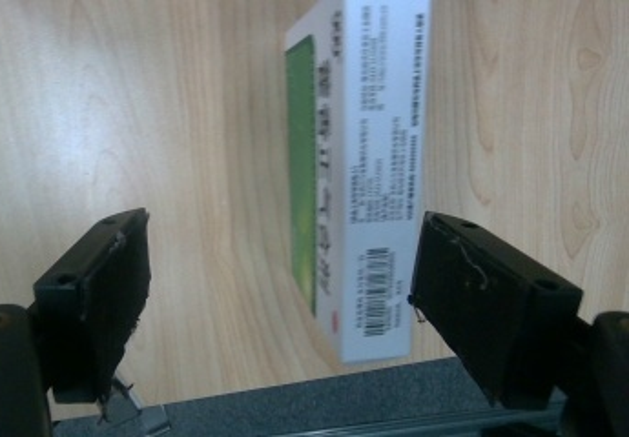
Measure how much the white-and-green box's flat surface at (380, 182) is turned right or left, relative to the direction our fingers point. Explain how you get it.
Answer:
Normal (right, down, forward): (0.22, 0.26, -0.94)
Fingers: (-0.18, -0.31, 0.93)
Result: 3° right
